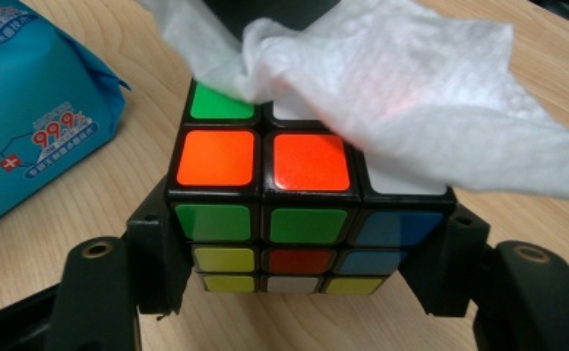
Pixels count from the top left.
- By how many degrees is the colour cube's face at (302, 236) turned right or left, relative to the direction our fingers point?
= left by 1 deg
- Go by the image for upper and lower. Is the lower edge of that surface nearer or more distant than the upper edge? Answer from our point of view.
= more distant
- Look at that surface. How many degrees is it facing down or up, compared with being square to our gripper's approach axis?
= down by 31 deg
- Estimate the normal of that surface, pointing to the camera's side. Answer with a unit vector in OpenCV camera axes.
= (0.04, 0.76, -0.65)
